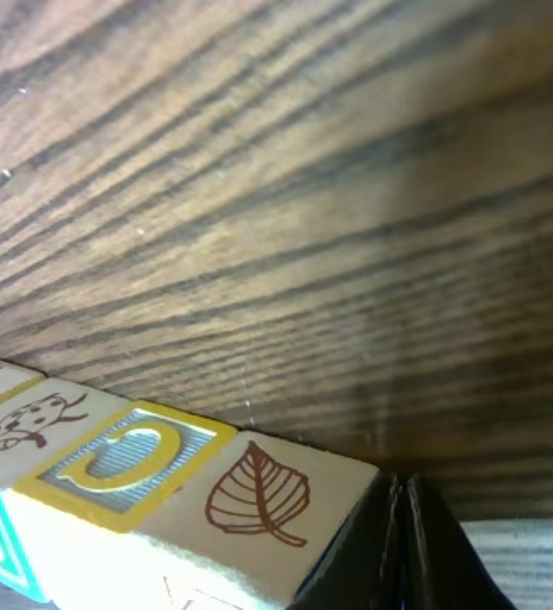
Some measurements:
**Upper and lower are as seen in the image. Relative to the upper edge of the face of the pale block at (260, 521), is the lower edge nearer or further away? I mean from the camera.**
nearer

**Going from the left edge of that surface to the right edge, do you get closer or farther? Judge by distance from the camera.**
closer

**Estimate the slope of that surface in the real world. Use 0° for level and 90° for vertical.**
87 deg

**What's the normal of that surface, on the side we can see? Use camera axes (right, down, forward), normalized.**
x=-0.16, y=-0.87, z=-0.46

